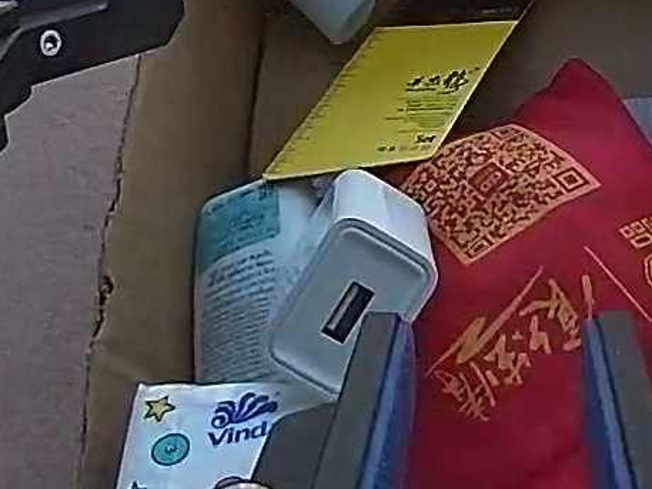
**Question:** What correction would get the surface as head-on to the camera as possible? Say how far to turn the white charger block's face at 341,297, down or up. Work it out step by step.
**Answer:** Normal (right, down, forward): (-0.12, 0.22, -0.97)
Result: Turn it up by 16°.

